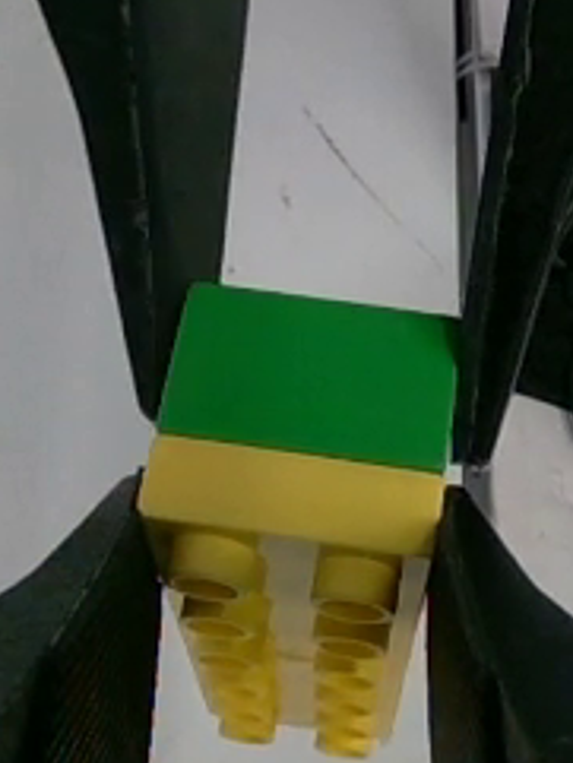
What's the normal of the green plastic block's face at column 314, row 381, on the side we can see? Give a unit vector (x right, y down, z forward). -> (-0.02, -0.47, -0.88)
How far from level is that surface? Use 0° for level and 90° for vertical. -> 28 deg
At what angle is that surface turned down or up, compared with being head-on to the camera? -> up by 28 deg
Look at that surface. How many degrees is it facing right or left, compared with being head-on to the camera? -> 0 deg
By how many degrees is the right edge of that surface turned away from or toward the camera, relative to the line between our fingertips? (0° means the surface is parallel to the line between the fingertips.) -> away by 1 deg
